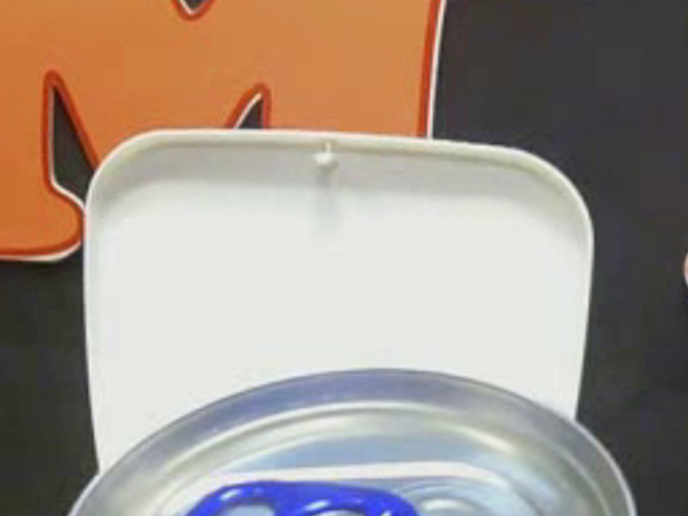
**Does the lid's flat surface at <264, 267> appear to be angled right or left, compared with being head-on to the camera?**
Left

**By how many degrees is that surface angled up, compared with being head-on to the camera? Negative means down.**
-7

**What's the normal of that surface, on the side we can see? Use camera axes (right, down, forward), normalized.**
(-0.20, 0.11, -0.97)

